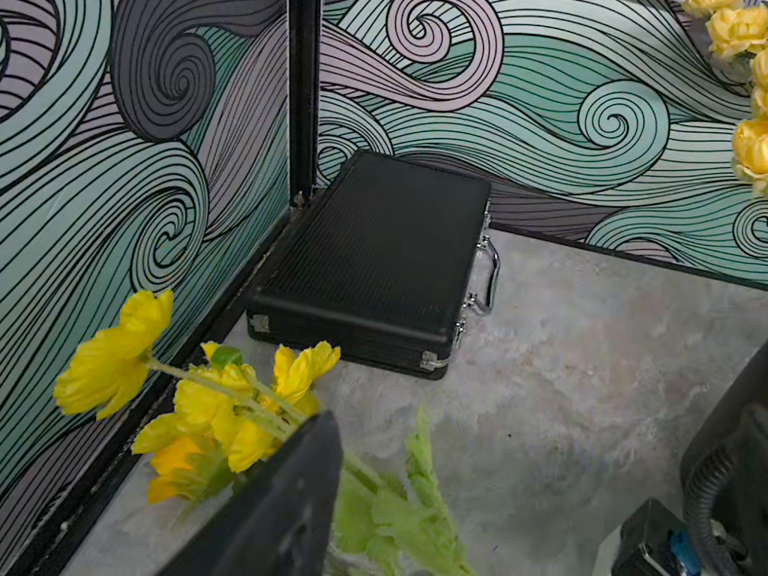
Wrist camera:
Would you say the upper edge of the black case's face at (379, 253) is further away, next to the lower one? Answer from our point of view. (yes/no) yes
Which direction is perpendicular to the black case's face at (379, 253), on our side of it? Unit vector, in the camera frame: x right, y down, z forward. [0.03, -0.70, -0.72]
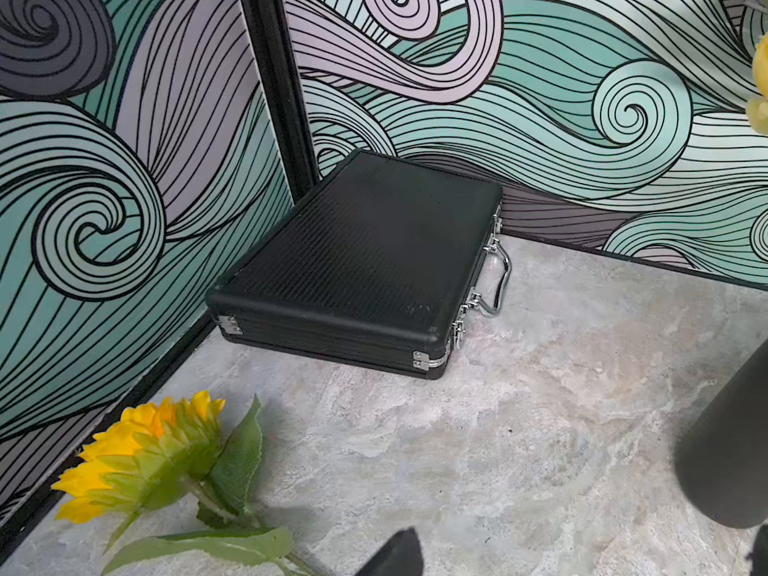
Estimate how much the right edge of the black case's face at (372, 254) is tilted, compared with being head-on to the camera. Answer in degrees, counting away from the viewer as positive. -10
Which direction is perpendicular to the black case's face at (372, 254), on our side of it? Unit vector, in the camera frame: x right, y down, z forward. [-0.10, -0.73, -0.68]
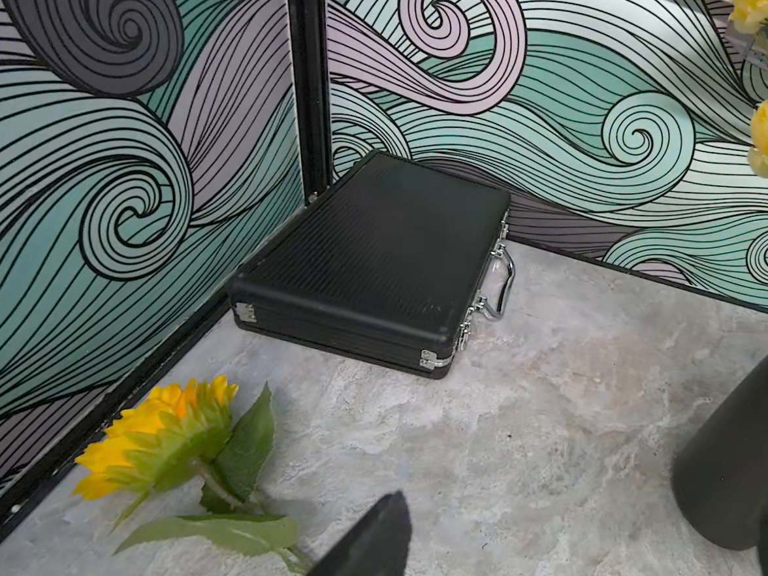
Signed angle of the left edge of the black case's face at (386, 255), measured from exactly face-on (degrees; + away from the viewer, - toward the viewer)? 1
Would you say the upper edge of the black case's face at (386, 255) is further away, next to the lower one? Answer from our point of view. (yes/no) yes
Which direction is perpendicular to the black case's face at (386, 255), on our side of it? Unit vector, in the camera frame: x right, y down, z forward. [-0.02, -0.73, -0.68]
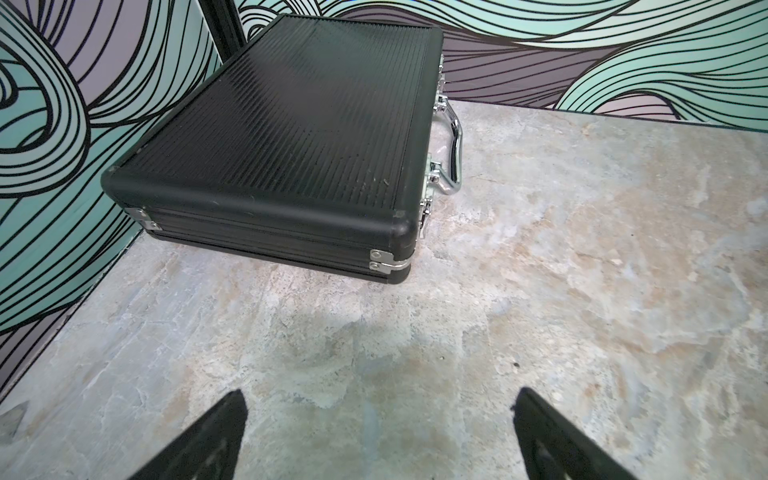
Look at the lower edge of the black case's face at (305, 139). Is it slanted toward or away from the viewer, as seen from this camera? toward the viewer
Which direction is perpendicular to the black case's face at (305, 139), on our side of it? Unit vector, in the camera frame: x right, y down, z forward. [0.00, -0.59, -0.81]
